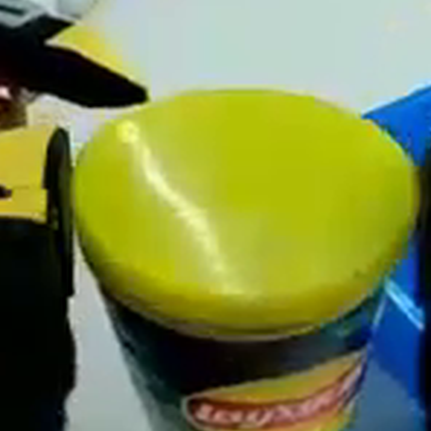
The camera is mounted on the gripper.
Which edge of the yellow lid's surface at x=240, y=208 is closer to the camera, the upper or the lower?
the lower edge
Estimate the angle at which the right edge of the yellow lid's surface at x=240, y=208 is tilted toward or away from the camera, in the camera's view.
0 deg
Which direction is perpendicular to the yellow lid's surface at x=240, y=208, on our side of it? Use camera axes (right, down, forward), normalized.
x=-0.03, y=-0.57, z=-0.82
